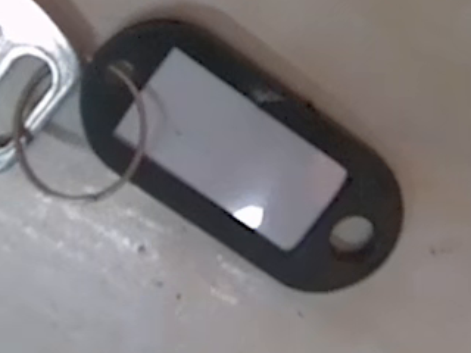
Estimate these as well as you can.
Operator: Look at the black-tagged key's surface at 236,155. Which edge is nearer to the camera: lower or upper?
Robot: Upper
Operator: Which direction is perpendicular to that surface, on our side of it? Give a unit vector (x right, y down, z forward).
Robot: x=0.09, y=0.43, z=-0.90
